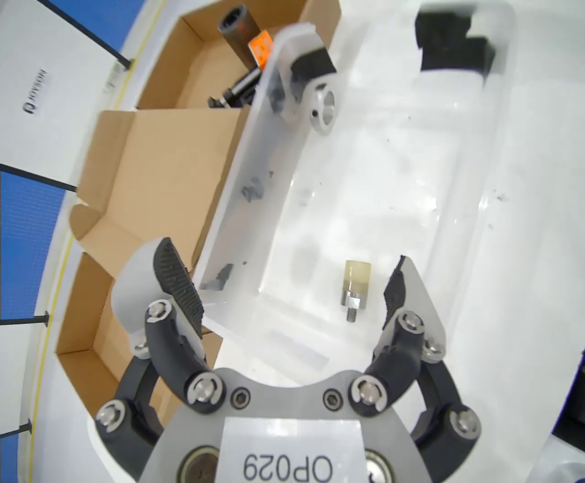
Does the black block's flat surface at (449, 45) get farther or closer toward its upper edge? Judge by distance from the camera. Closer
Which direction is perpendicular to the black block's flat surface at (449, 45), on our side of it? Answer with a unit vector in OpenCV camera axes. (-0.30, 0.94, -0.18)
